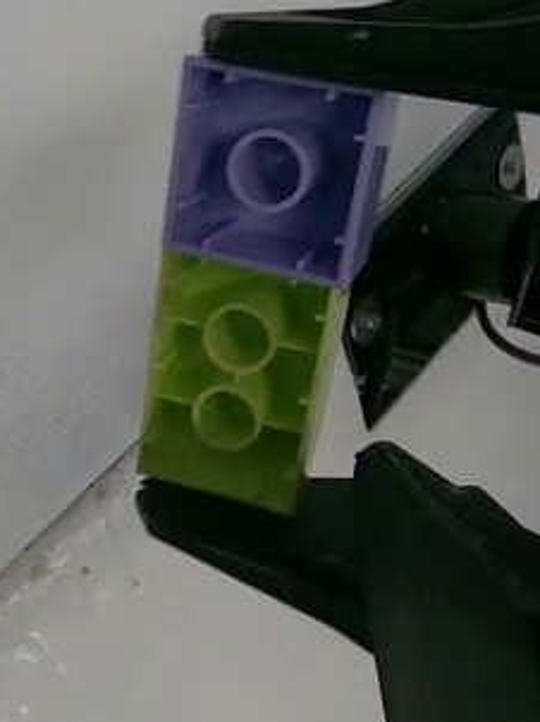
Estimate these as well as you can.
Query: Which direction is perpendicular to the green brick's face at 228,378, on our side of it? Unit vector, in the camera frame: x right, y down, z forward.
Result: x=-0.23, y=0.30, z=-0.92
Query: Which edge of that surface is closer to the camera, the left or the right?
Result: right
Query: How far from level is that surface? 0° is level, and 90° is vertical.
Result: 62 degrees
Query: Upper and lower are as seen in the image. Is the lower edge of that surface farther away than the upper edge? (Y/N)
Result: Y
